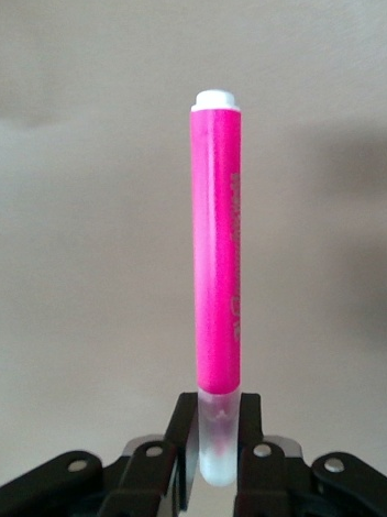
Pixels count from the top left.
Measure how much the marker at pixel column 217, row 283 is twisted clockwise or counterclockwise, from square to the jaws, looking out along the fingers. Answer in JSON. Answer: {"direction": "clockwise", "degrees": 2}
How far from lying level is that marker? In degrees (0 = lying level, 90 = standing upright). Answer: 11°
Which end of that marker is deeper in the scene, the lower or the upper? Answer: the lower end
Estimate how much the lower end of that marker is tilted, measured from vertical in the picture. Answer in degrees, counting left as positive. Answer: 0
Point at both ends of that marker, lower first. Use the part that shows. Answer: column 219, row 485 and column 216, row 90
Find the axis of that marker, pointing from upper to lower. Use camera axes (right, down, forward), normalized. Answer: x=0.02, y=0.97, z=0.25
